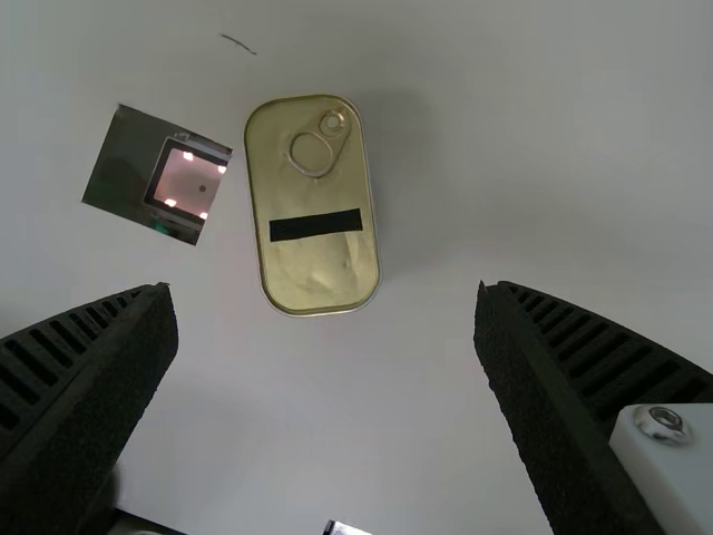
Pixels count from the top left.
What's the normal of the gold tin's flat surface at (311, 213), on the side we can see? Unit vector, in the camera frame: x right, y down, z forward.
(0.01, 0.03, -1.00)
